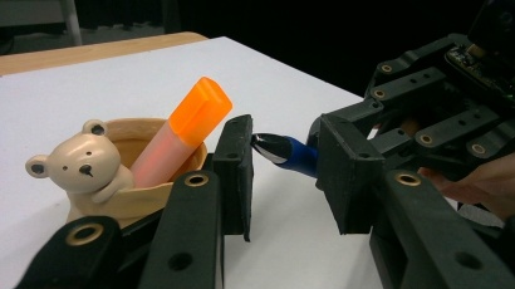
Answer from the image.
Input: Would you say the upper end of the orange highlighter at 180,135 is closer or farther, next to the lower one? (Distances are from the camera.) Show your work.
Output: Ends: upper 220,87; lower 136,187
Axis, lower to upper (right, down, forward): x=0.67, y=-0.68, z=-0.31
Result: Closer.
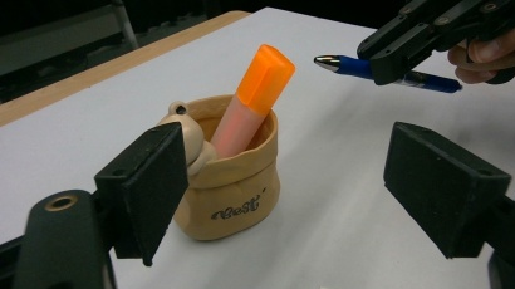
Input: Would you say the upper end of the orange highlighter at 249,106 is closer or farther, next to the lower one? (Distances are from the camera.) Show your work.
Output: Ends: upper 281,52; lower 219,157
Axis, lower to upper (right, down, forward): x=0.48, y=-0.73, z=-0.49
Result: Closer.
